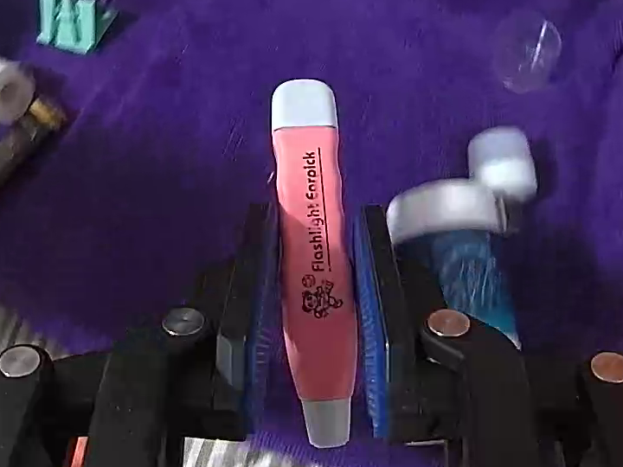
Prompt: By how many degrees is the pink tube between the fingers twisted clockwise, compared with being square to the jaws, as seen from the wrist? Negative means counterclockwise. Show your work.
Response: Ends: upper (302, 79); lower (327, 447)
Axis, lower to upper (right, down, forward): (-0.06, -0.99, 0.16)
Fingers: (0.01, -0.51, 0.86)
Result: -5

